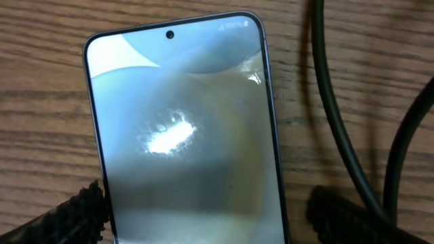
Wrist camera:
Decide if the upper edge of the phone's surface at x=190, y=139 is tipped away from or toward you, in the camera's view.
toward

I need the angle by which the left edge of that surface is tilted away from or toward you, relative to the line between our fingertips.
1 degree away

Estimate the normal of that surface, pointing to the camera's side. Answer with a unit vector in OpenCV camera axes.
(-0.02, 0.07, -1.00)

